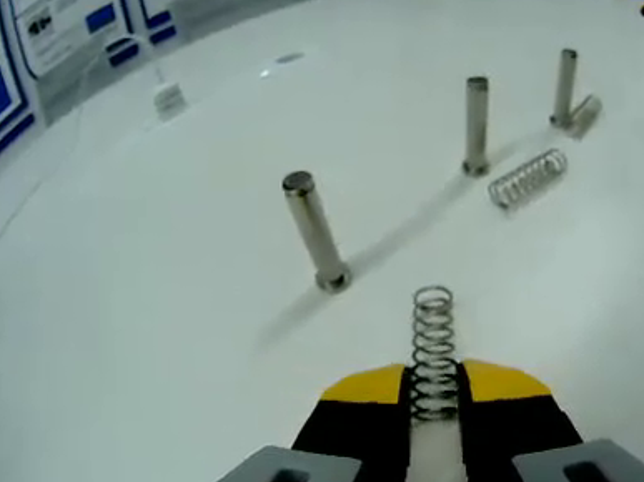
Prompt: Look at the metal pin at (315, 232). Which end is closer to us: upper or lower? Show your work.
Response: Ends: upper (294, 172); lower (338, 291)
Axis, lower to upper (right, down, forward): (-0.24, -0.67, -0.70)
Result: The upper end

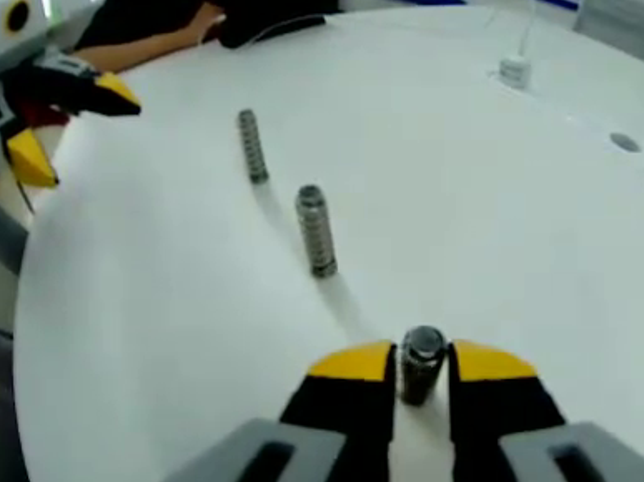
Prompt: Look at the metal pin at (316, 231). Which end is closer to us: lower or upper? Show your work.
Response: Ends: upper (307, 185); lower (326, 276)
Axis, lower to upper (right, down, forward): (-0.13, -0.67, -0.73)
Result: The upper end

